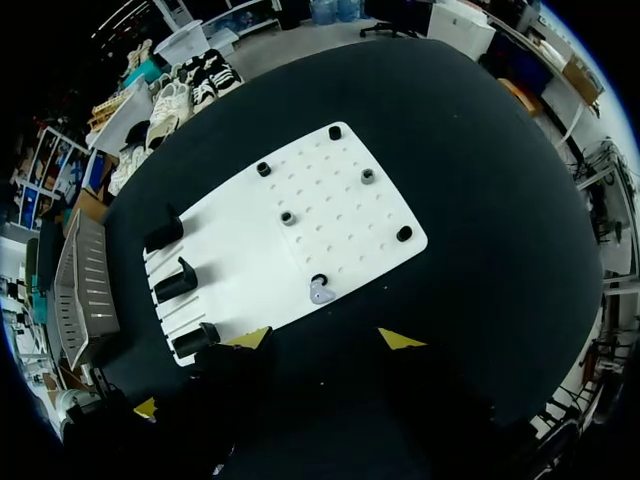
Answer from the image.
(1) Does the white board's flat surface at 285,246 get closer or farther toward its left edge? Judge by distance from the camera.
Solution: Farther.
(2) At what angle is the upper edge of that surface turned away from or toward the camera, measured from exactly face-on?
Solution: Away from the camera by 10 degrees.
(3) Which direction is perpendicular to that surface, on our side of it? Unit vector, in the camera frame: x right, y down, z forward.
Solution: [-0.13, -0.19, -0.97]
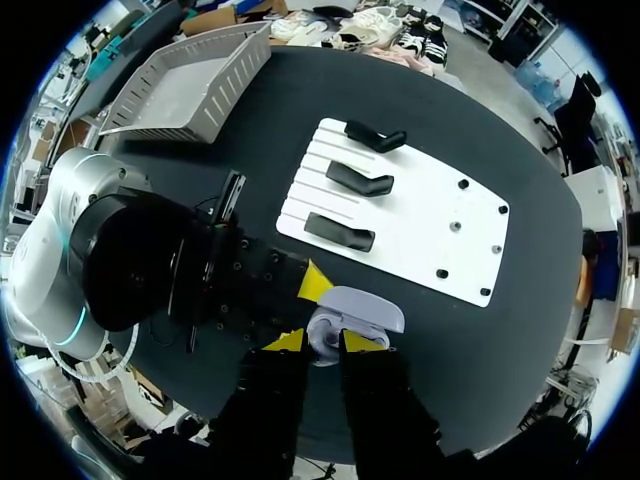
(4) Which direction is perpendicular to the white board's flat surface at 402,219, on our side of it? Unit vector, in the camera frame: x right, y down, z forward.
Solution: [-0.07, -0.06, -1.00]
